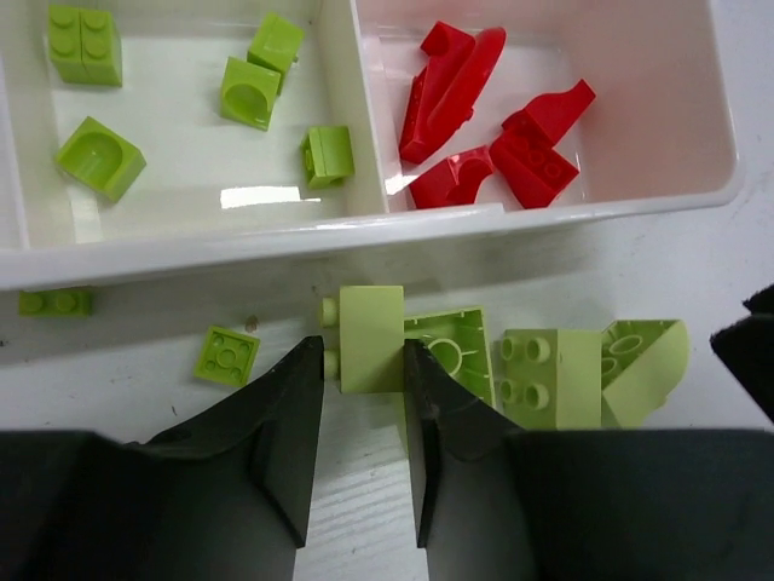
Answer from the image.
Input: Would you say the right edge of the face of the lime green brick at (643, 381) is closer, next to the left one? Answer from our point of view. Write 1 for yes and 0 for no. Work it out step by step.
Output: Normal (right, down, forward): (0.31, -0.09, -0.95)
Result: 0
